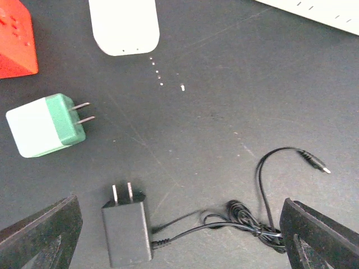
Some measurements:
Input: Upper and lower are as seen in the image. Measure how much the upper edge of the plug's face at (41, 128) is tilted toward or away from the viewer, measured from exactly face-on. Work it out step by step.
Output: Normal (right, down, forward): x=0.11, y=-0.04, z=-0.99
Result: 4 degrees away from the viewer.
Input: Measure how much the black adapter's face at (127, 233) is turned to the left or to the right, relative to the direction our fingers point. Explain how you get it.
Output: Normal (right, down, forward): x=0.09, y=-0.06, z=-0.99
Fingers: x=0.02, y=-0.42, z=0.91
Result: 7 degrees to the right.
